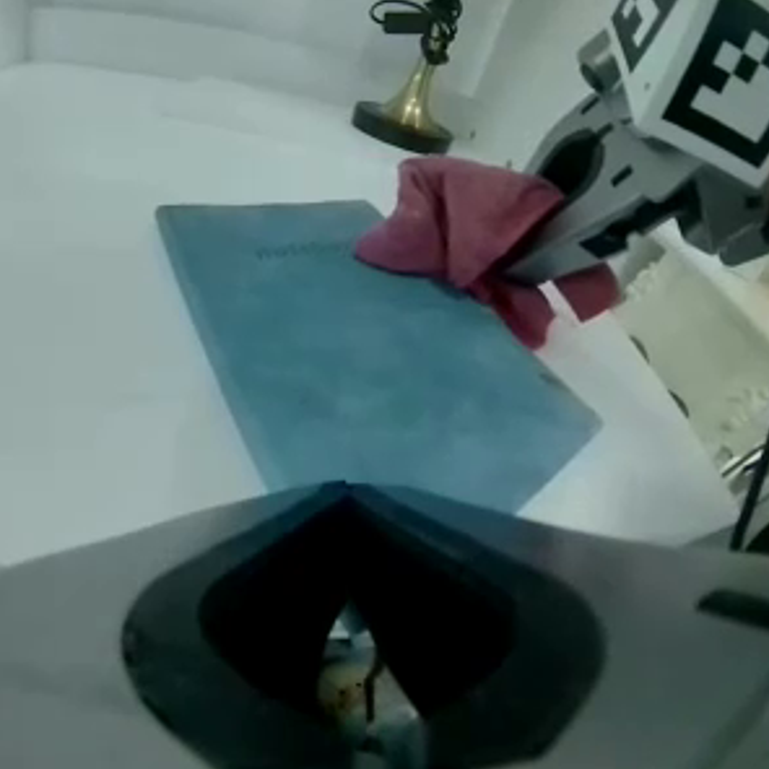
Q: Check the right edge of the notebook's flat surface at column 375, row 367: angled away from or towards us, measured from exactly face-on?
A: away
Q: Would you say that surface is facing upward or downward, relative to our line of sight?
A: up
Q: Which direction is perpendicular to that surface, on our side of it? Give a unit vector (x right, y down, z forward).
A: (0.32, -0.60, -0.73)
